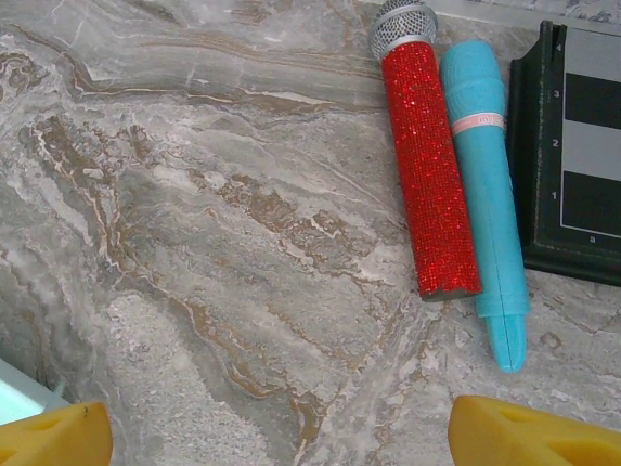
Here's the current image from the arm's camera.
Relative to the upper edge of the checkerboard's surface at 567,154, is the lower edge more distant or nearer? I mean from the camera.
Nearer.

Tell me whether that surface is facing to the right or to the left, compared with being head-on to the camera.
Right.

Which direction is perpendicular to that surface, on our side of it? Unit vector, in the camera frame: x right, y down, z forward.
x=0.07, y=-0.32, z=-0.94

